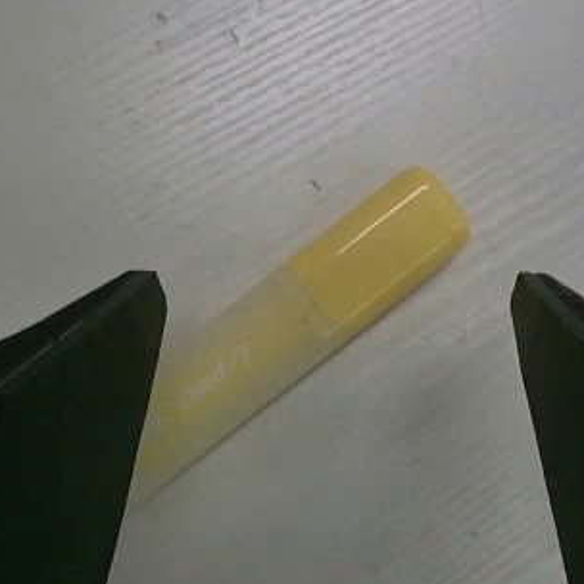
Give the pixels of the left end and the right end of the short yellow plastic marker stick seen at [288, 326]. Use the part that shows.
[112, 478] and [448, 188]
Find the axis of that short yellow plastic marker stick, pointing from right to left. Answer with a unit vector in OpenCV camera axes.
[-0.76, 0.65, 0.08]
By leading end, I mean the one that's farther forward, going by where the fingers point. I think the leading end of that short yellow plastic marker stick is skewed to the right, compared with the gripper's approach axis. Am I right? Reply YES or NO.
YES
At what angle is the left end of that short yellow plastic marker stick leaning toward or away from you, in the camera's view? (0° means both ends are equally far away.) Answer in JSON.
{"direction": "away", "degrees": 7}
